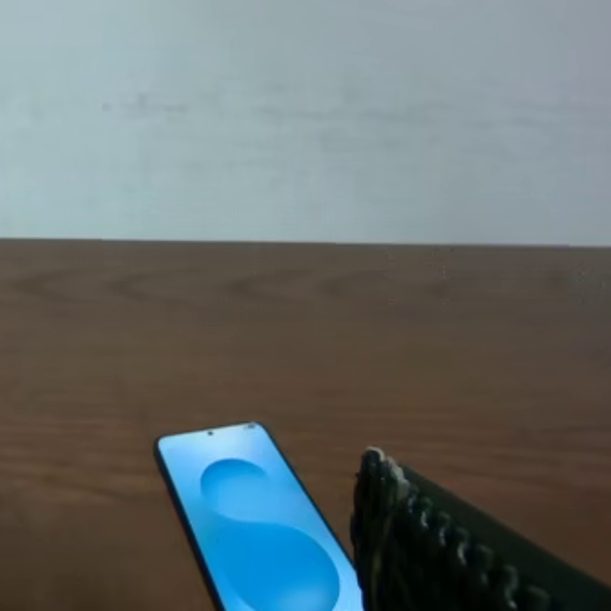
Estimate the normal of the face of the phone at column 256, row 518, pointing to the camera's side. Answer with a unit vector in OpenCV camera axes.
[0.17, -0.85, -0.50]
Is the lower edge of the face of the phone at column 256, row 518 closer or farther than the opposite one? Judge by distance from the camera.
Closer.
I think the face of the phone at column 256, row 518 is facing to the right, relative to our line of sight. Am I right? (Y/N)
Y
